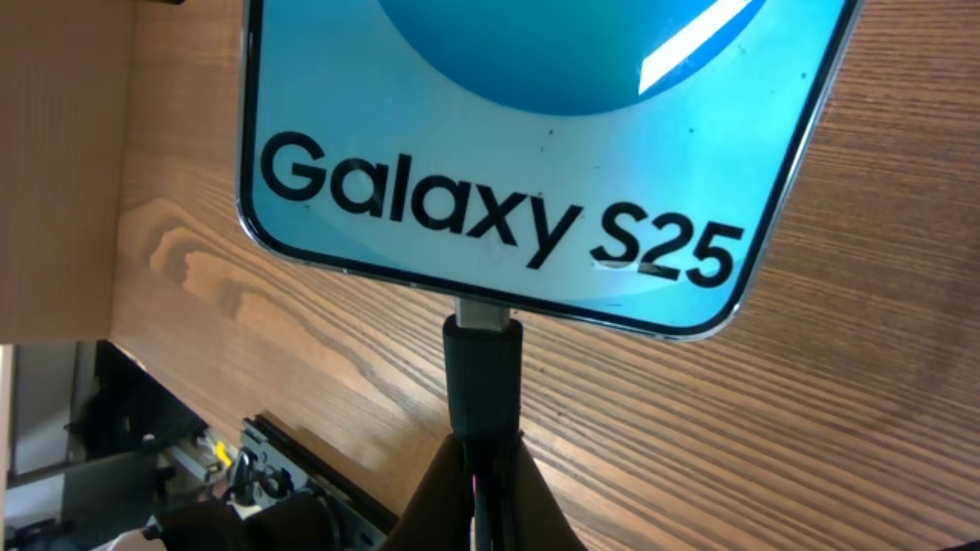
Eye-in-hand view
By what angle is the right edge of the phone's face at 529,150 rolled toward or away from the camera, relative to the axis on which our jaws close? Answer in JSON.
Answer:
{"direction": "toward", "degrees": 3}
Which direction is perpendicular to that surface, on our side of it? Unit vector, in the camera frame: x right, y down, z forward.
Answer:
x=-0.05, y=0.27, z=-0.96
